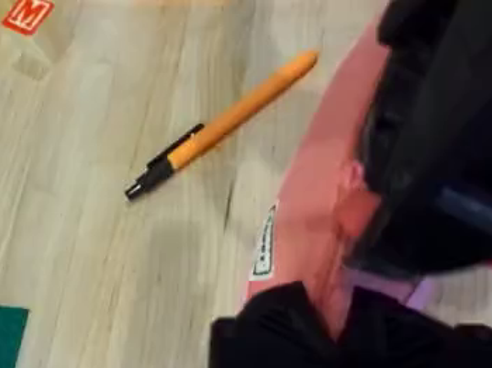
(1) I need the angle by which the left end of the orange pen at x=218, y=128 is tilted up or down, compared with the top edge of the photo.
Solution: down by 36 deg
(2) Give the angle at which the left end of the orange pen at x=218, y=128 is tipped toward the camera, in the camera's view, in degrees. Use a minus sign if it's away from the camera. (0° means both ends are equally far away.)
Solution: 13
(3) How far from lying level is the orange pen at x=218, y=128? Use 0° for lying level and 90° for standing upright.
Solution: 1 deg
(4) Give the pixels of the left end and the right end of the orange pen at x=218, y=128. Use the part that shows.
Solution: x=125, y=195 and x=319, y=55
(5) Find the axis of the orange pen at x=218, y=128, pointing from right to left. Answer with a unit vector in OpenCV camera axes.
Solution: [-0.80, 0.57, -0.20]
